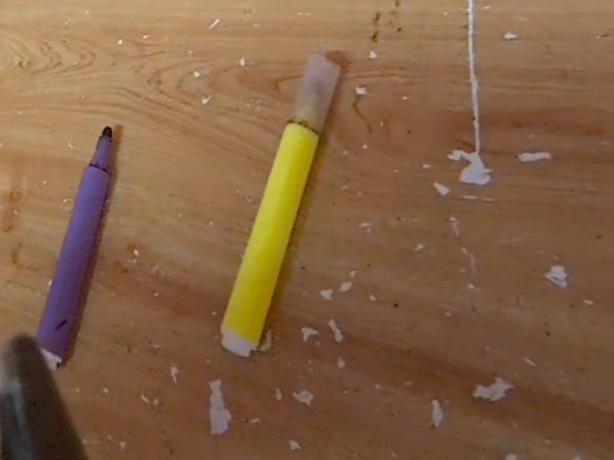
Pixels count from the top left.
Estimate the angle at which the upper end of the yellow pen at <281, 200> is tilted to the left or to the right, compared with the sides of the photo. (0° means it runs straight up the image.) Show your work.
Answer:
Ends: upper <326, 56>; lower <233, 352>
Result: To the right by 17°
